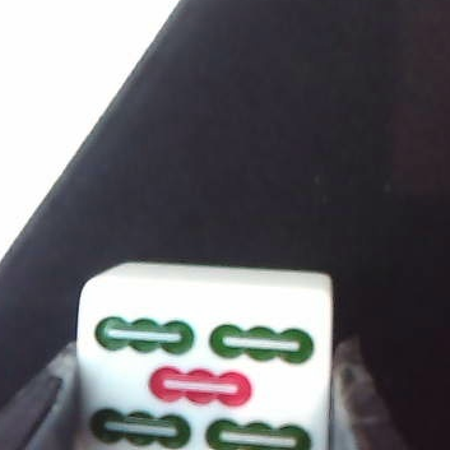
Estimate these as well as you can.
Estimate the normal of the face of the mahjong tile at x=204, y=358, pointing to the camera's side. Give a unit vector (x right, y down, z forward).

(-0.12, 0.13, -0.99)

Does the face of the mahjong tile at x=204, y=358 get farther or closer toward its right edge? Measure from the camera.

Closer

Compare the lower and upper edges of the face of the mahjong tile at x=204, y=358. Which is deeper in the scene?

The lower edge

